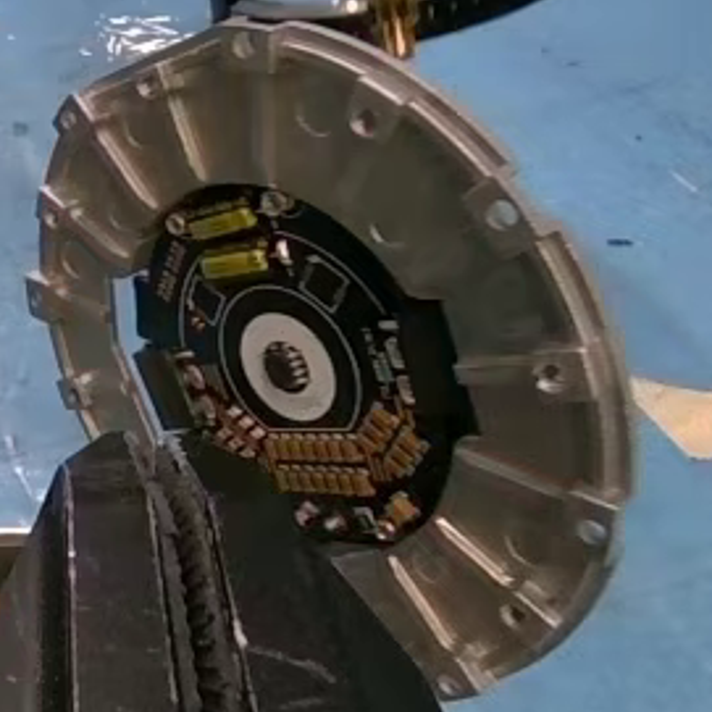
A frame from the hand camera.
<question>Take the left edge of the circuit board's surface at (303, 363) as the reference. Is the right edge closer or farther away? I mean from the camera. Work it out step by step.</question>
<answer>Normal (right, down, forward): [-0.59, 0.38, -0.71]
Result: closer</answer>
